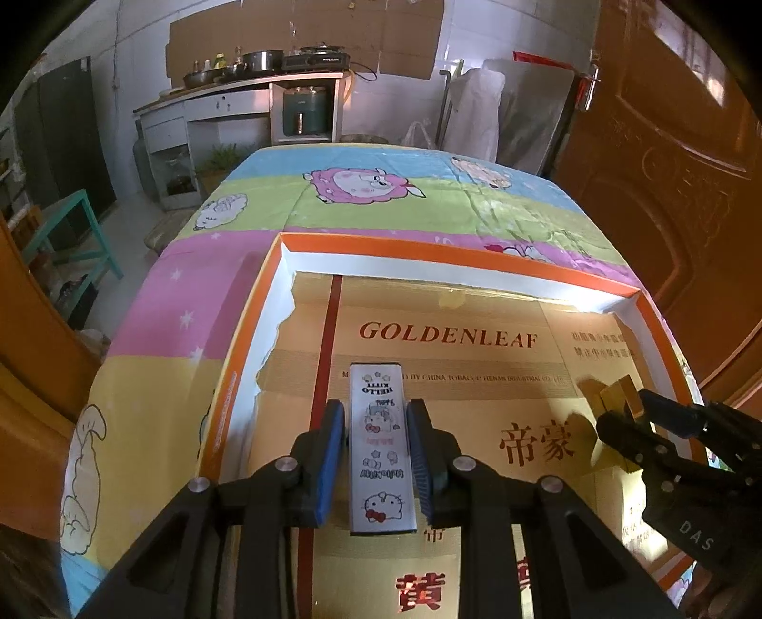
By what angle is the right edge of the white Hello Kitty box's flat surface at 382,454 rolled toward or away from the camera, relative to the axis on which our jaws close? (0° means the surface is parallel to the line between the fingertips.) 4° away from the camera.
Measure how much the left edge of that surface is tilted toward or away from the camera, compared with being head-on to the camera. 6° toward the camera.
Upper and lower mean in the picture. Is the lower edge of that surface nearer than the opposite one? Yes.
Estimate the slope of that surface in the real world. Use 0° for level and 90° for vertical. 0°.
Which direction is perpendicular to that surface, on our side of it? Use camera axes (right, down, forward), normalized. (0.10, -0.68, -0.72)
